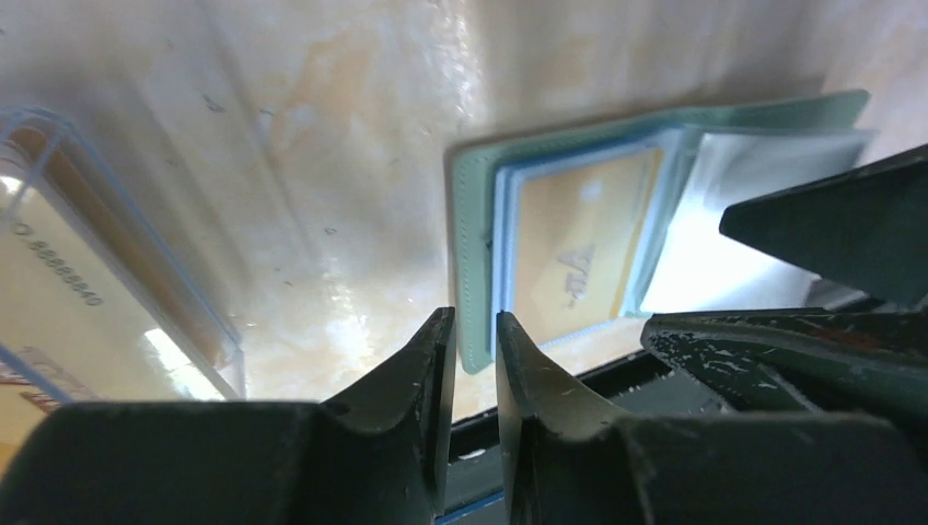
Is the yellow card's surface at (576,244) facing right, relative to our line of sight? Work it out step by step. Normal (right, down, forward): x=0.30, y=0.62, z=-0.72
Result: Yep
